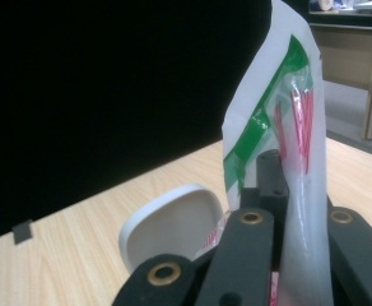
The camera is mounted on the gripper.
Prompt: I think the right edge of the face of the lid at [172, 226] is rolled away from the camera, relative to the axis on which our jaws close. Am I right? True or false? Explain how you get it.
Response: Normal (right, down, forward): (0.55, 0.32, -0.77)
Line between the fingertips: (0.97, 0.01, -0.23)
Result: true

